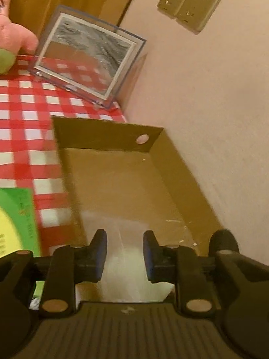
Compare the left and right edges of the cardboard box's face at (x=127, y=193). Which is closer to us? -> the left edge
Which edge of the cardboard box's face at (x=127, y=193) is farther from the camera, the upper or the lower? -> the upper edge
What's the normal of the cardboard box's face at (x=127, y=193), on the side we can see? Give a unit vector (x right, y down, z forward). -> x=0.42, y=-0.63, z=-0.66
